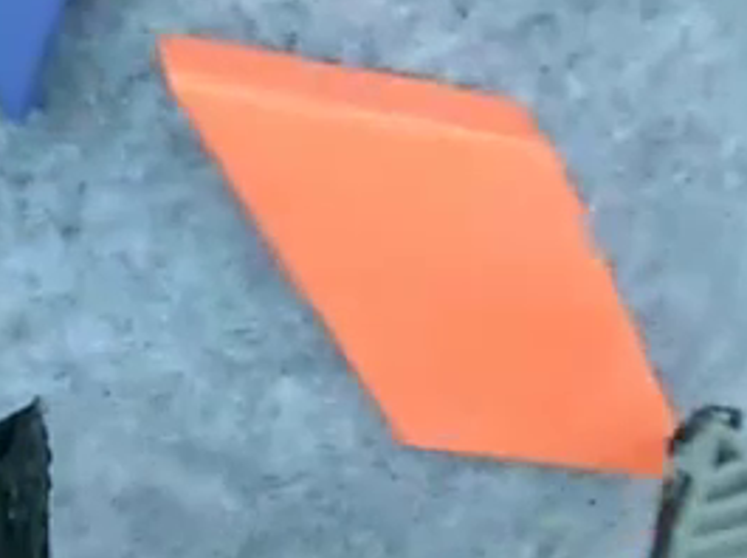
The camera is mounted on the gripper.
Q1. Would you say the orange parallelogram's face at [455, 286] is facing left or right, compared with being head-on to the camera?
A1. Right

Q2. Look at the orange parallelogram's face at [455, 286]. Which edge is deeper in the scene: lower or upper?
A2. Lower

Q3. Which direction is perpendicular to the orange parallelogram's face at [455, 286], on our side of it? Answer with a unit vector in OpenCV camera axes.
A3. x=0.21, y=0.57, z=-0.79

